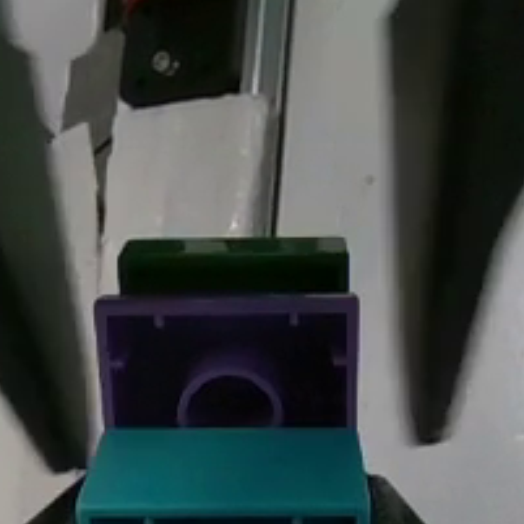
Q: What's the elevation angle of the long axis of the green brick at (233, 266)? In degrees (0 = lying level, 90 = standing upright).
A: 34°
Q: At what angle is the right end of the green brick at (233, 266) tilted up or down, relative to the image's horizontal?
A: 2° up
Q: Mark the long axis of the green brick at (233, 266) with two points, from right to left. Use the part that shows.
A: (348, 262) and (118, 270)
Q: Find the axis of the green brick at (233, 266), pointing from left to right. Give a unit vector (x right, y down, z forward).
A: (1.00, -0.03, 0.01)
